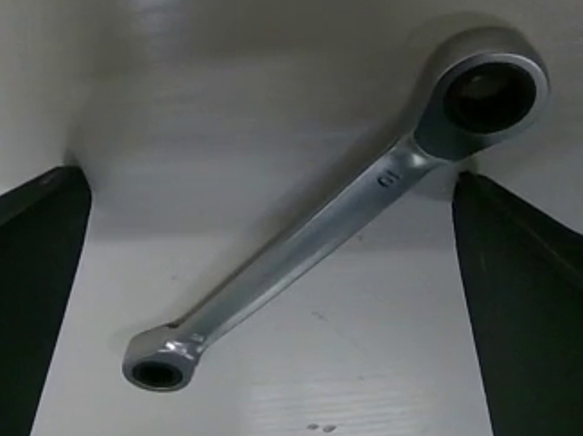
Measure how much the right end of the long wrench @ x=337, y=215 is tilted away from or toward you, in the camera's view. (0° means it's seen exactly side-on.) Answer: 40 deg toward me.
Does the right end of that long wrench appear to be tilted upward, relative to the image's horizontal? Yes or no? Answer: Yes.
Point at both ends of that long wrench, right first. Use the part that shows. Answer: x=535, y=51 and x=131, y=384
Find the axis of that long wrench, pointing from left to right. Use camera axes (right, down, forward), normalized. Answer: [0.60, -0.52, -0.61]
